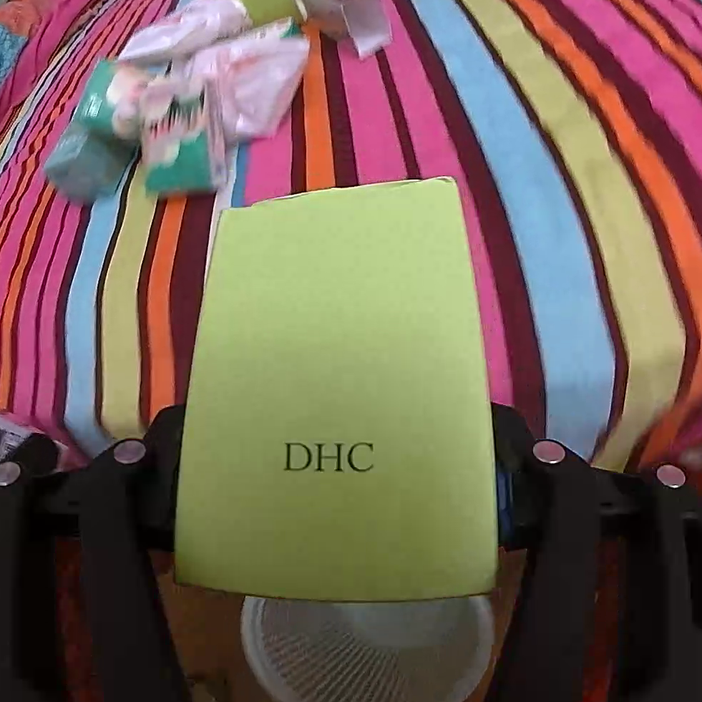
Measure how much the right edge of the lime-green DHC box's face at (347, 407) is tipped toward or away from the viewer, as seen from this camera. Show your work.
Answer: Normal (right, down, forward): [-0.12, -0.33, -0.94]
Result: toward by 8 degrees
